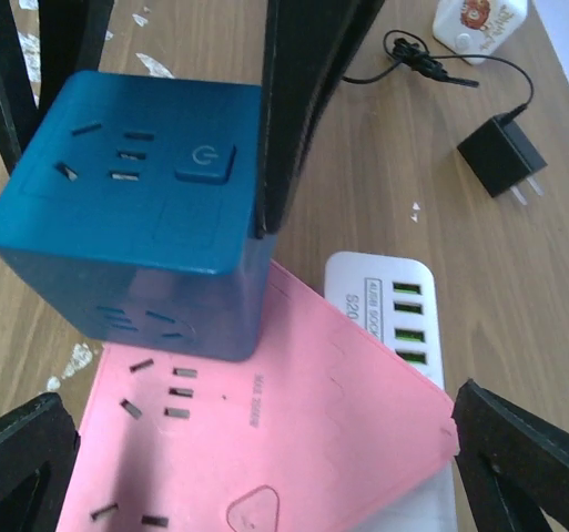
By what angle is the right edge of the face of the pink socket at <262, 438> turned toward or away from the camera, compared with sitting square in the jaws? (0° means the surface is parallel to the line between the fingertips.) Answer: 0 degrees
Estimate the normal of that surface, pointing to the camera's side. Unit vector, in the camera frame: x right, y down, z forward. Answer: [0.03, -0.47, -0.88]
